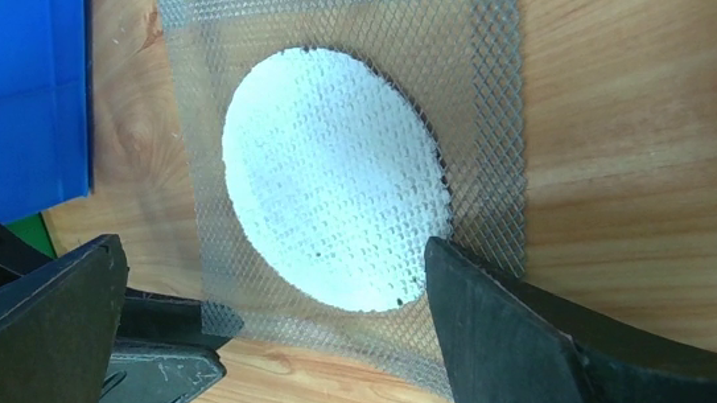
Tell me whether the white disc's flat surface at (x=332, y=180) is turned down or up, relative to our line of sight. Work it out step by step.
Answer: Normal (right, down, forward): (-0.65, 0.34, -0.68)
Result: down
